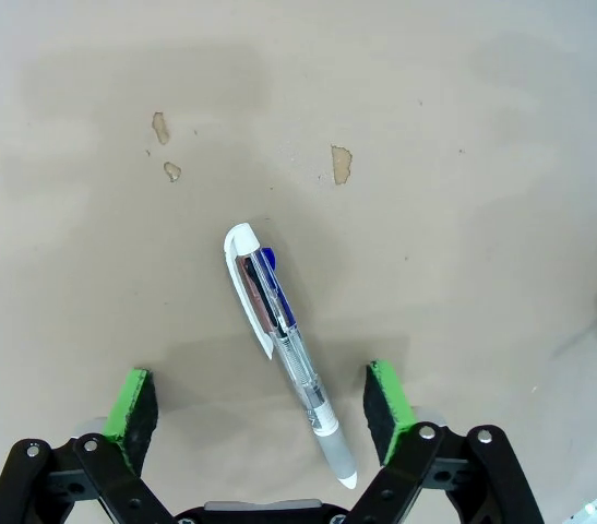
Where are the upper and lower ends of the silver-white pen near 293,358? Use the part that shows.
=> 230,228 and 355,487
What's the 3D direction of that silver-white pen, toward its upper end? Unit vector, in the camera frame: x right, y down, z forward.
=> x=-0.37, y=-0.86, z=-0.35
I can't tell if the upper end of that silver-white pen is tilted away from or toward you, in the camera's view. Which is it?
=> Toward
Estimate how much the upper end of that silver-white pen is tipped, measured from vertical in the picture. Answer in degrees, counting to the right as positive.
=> -26
